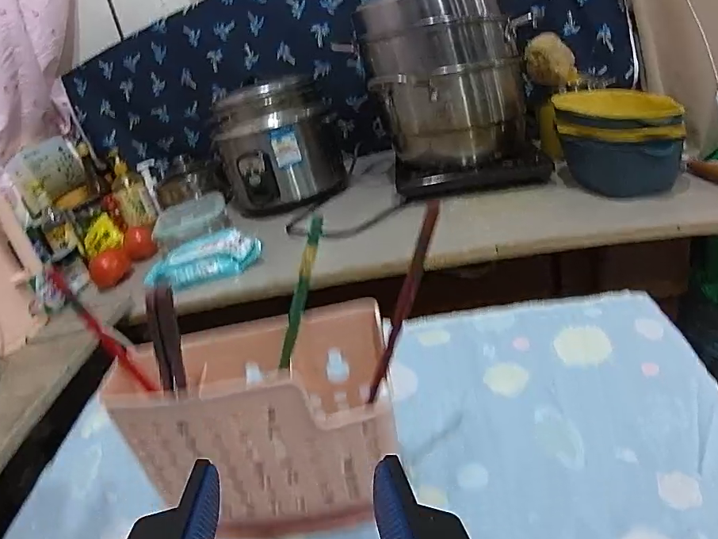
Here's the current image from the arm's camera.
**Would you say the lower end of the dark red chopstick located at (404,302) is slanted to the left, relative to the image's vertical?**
Yes.

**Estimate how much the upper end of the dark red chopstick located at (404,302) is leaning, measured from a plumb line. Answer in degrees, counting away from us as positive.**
22

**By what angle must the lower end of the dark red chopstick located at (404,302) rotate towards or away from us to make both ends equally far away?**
Turn it 7 deg towards us.

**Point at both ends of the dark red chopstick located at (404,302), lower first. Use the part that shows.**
(370,404) and (436,200)

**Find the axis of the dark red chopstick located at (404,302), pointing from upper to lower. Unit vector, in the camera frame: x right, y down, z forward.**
x=-0.29, y=0.95, z=0.08

